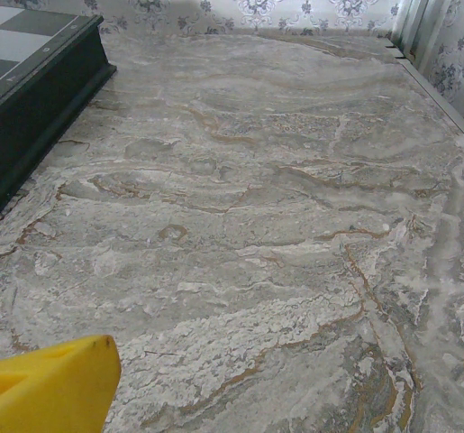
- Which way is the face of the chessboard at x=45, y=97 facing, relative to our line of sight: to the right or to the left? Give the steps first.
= Normal (right, down, forward): x=0.99, y=0.12, z=-0.11
Result: to the right
